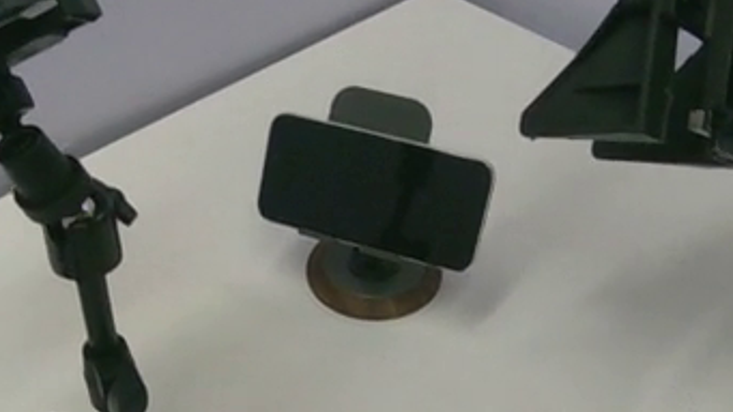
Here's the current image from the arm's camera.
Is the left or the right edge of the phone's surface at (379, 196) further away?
Left.

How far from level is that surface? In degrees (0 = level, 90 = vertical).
59 degrees.

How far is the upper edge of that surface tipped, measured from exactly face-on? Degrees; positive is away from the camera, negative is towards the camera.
-5

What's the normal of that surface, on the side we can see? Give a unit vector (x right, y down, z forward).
x=-0.30, y=0.10, z=-0.95

